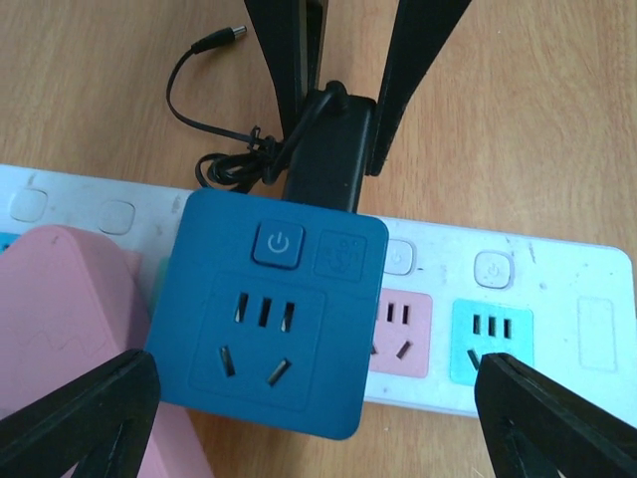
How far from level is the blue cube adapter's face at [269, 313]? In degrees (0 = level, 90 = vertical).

2 deg

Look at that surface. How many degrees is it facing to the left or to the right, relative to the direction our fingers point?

1 deg to the left

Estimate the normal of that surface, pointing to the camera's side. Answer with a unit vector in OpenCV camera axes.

x=-0.02, y=-0.25, z=-0.97

